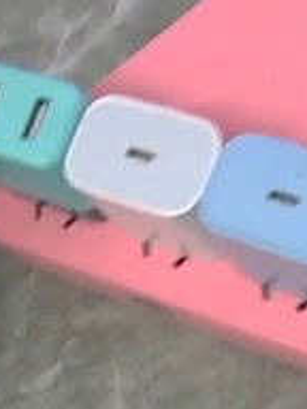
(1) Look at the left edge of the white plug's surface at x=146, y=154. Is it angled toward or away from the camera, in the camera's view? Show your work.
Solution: Normal (right, down, forward): x=-0.32, y=-0.32, z=-0.89
Result: Away
